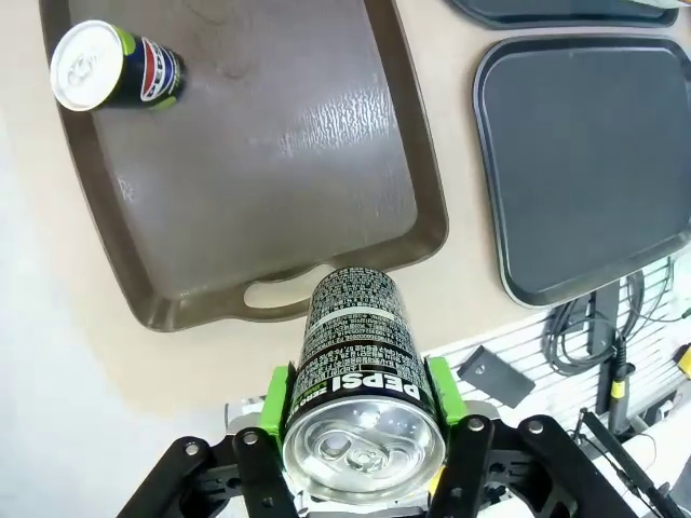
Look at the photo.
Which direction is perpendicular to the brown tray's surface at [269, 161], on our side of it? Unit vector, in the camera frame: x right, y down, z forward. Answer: [0.10, 0.34, -0.94]
